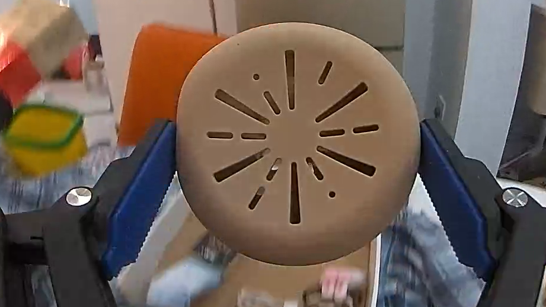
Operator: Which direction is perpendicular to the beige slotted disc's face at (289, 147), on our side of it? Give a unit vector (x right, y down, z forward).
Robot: x=-0.11, y=-0.13, z=-0.98
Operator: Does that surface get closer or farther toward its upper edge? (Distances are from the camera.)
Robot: farther
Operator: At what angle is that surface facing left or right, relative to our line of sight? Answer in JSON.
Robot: {"direction": "left", "degrees": 4}
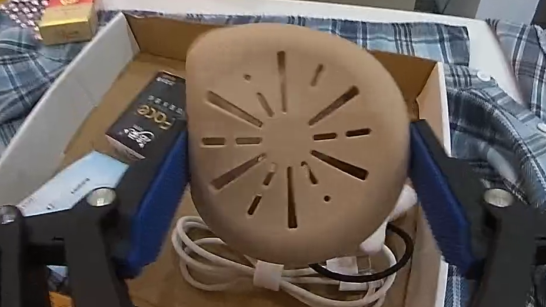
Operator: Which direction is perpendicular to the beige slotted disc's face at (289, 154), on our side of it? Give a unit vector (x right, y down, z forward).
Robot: x=-0.12, y=0.03, z=-0.99
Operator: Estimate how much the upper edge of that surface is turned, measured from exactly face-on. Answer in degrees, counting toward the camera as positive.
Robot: 2
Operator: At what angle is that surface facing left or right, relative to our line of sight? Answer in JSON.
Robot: {"direction": "left", "degrees": 4}
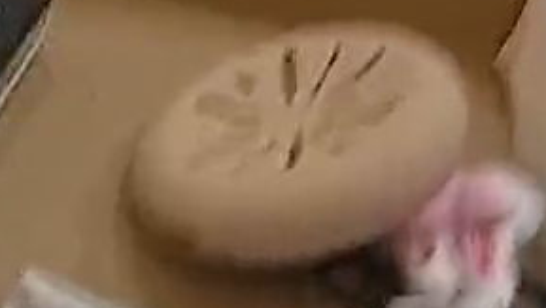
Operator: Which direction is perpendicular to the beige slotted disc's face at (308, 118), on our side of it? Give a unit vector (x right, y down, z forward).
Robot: x=-0.26, y=-0.81, z=-0.53
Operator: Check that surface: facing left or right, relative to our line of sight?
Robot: left
